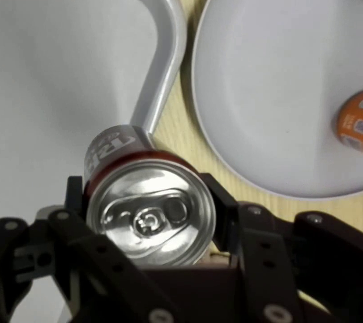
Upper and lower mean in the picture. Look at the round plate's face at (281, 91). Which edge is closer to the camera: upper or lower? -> The upper edge
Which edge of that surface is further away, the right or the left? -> The right edge
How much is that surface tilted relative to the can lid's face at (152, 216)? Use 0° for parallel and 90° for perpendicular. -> 13°
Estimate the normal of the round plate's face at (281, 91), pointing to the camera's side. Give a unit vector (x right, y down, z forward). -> x=0.32, y=0.33, z=-0.89
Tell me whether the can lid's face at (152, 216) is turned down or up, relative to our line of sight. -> Down
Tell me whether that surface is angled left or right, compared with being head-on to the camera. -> Right
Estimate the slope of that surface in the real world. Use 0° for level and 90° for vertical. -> 13°
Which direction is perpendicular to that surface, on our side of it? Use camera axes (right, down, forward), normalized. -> x=0.23, y=0.14, z=-0.96
